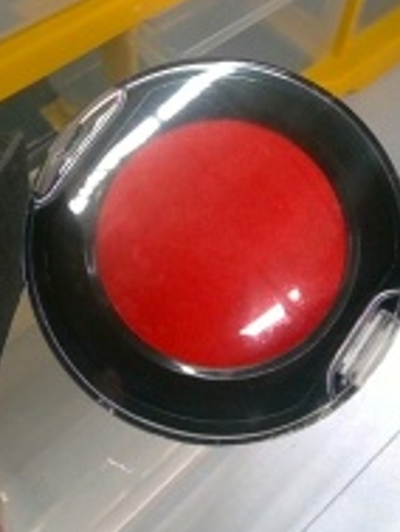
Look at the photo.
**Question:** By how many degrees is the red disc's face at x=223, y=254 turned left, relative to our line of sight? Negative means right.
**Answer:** -6

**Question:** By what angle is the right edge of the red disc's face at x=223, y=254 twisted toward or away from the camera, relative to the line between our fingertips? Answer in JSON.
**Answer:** {"direction": "away", "degrees": 1}

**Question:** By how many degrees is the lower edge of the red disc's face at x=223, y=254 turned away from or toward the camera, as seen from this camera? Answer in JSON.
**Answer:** {"direction": "toward", "degrees": 6}

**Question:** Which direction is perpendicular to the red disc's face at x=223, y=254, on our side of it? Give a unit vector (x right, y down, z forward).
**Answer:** x=0.06, y=-0.09, z=-0.99

